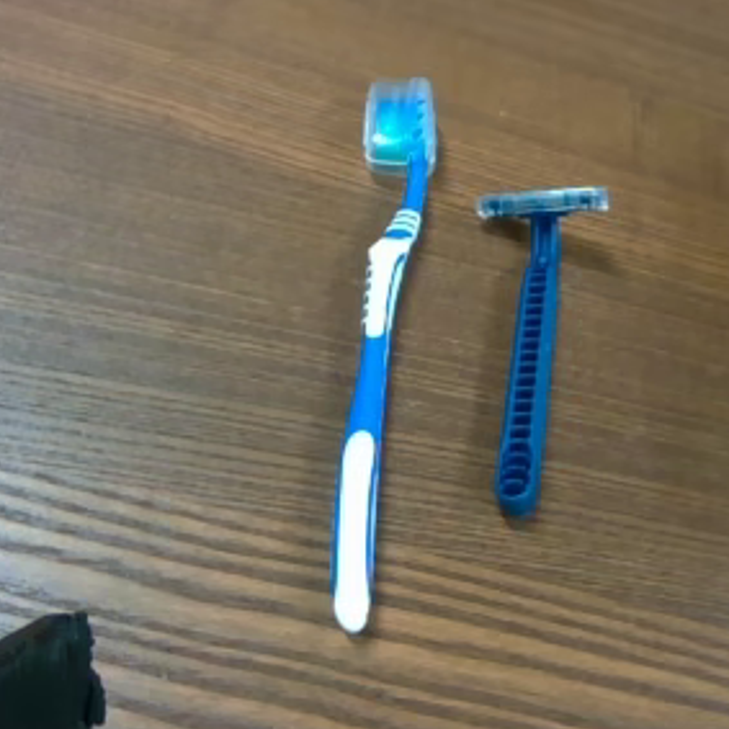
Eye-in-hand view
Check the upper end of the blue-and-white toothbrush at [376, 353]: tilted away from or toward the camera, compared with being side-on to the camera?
away

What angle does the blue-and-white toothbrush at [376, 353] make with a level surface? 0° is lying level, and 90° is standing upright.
1°

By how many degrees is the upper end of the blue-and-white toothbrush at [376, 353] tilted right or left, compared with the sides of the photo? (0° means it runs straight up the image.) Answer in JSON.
{"direction": "right", "degrees": 8}

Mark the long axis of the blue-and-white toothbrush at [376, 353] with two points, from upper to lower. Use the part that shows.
[416, 77] and [338, 631]

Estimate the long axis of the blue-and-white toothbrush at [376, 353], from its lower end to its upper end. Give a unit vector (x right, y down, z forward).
x=0.12, y=-0.83, z=0.54

